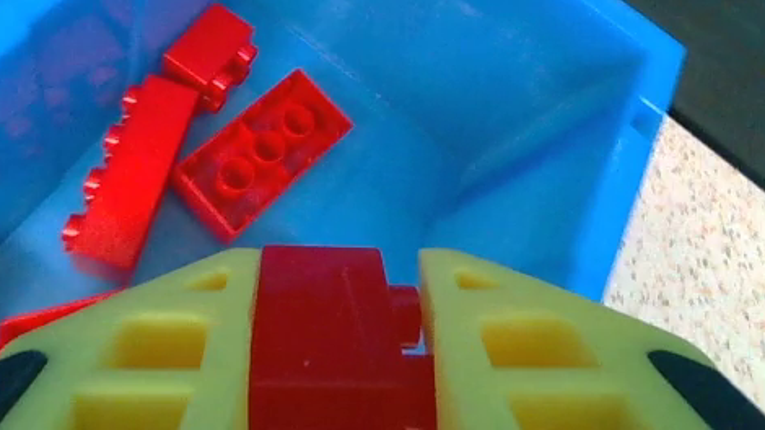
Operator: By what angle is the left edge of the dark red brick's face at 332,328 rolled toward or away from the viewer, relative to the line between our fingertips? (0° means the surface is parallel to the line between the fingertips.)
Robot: toward the viewer by 6 degrees
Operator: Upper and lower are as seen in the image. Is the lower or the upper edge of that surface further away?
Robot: the upper edge
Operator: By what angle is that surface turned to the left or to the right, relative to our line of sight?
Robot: to the right by 8 degrees
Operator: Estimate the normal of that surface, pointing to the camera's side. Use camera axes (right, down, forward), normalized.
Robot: [0.13, -0.83, -0.54]
